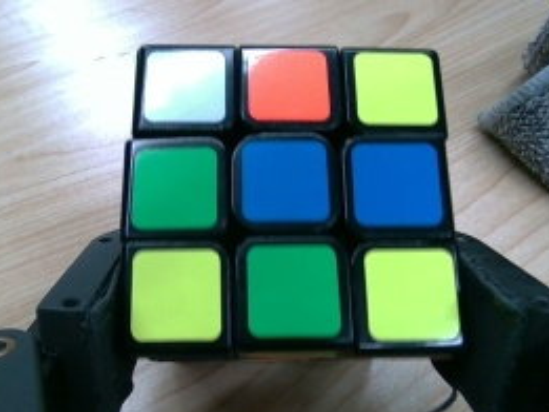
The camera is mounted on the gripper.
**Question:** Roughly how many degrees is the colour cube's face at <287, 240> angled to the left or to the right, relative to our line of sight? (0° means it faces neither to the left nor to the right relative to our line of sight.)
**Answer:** 5 deg right

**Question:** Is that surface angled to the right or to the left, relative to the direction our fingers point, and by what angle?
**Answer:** 2 deg left

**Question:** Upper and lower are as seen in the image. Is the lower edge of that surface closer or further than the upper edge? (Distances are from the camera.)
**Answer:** Closer

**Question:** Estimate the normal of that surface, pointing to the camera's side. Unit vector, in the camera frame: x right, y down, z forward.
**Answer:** [0.06, -0.28, -0.96]

